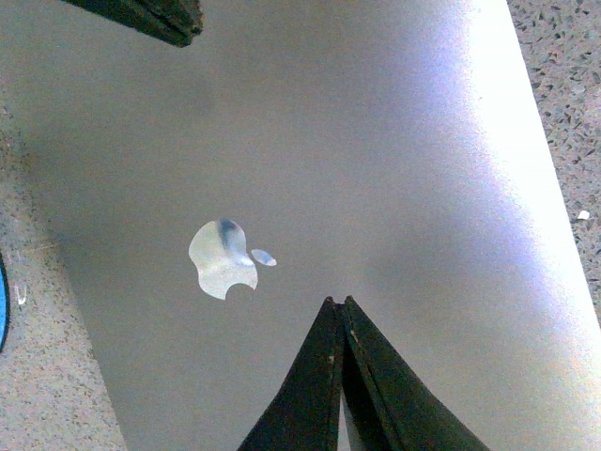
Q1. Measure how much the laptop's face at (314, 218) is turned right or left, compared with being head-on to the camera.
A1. 23° left

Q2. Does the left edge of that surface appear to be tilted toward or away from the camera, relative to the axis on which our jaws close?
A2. Away

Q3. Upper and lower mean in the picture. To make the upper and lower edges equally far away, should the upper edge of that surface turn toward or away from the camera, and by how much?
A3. Turn it 9° away from the camera

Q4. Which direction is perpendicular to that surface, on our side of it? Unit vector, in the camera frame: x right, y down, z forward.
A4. (-0.42, 0.16, -0.90)

